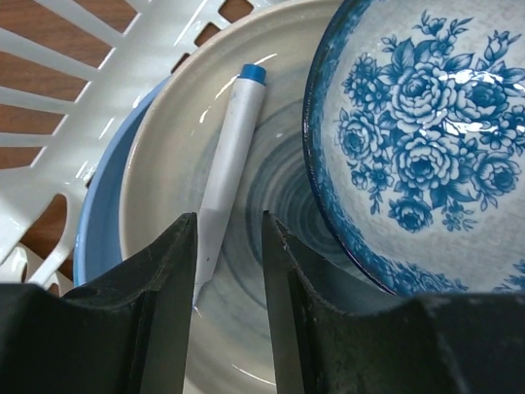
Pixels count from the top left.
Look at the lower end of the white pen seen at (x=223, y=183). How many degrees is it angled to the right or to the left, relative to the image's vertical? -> left by 13°
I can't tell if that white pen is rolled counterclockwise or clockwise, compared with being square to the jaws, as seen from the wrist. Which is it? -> CW
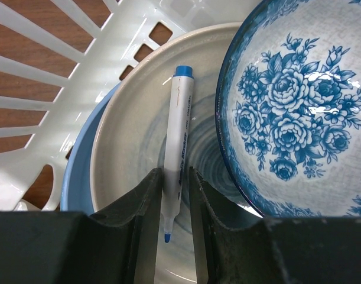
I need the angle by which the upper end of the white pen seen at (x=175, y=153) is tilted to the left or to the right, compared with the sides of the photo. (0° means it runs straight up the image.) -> right by 6°
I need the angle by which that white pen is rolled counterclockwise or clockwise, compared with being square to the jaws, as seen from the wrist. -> CW by 8°
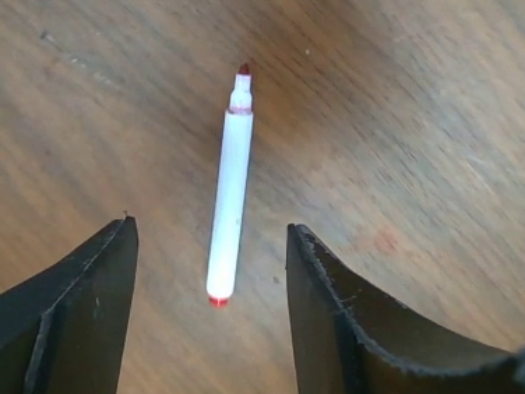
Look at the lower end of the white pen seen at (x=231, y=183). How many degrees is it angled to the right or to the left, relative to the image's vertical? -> left by 6°
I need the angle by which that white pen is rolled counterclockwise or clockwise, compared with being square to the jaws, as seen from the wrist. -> CW by 7°
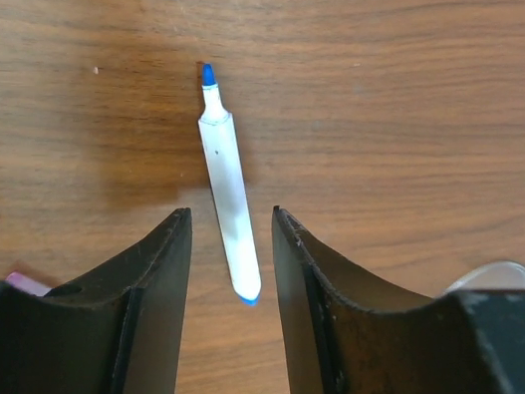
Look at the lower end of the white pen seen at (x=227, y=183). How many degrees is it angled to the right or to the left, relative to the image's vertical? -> right by 11°
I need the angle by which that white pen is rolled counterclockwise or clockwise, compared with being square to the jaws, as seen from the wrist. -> CCW by 9°
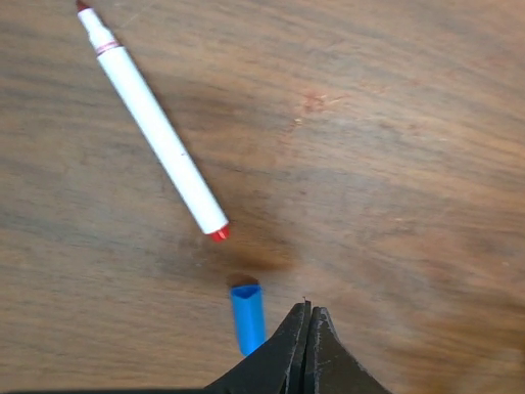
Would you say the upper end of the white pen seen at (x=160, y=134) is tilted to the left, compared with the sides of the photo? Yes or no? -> yes
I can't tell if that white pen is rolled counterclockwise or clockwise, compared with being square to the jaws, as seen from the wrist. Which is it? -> CCW
